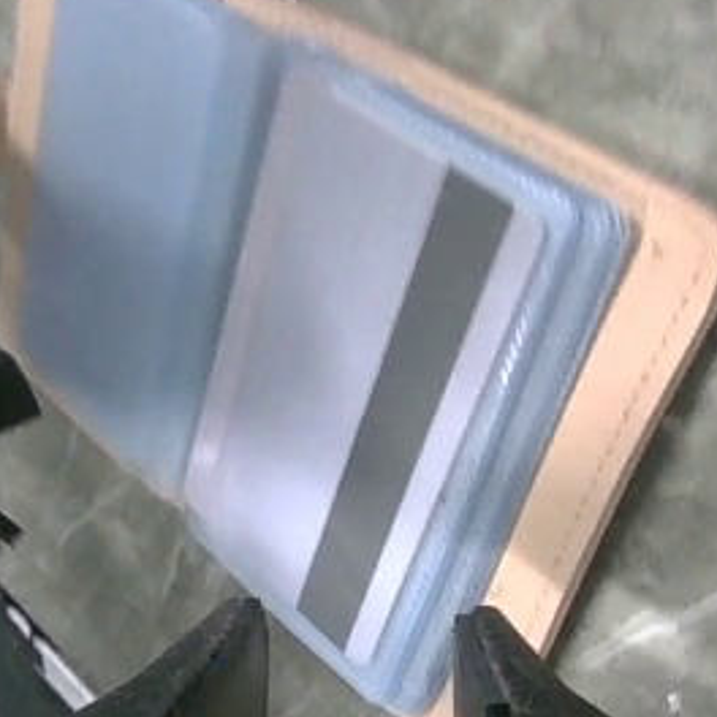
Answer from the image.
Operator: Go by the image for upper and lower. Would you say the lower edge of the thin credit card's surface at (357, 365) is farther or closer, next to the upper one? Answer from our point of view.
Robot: farther
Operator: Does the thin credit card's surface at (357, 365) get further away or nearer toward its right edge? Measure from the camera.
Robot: nearer
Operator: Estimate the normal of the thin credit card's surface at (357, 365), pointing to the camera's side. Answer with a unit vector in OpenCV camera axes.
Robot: (-0.70, 0.15, -0.70)
